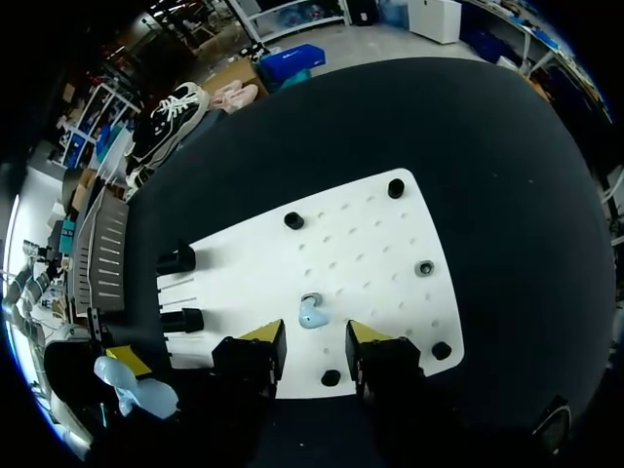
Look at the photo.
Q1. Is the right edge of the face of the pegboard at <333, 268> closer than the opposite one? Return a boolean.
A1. true

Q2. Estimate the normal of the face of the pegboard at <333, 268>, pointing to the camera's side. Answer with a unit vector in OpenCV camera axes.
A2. [-0.29, -0.24, -0.93]

